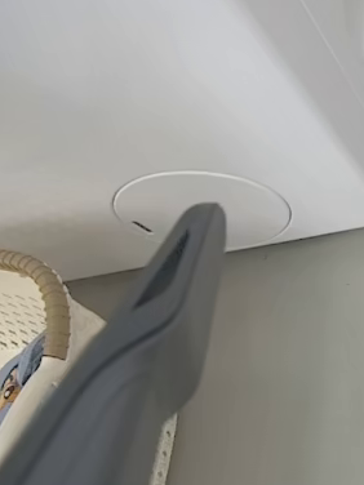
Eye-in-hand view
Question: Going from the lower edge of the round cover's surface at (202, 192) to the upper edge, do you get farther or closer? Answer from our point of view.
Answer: closer

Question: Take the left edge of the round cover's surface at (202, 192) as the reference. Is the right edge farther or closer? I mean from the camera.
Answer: closer

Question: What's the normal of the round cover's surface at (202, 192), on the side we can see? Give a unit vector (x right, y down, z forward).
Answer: [-0.10, 0.92, -0.38]

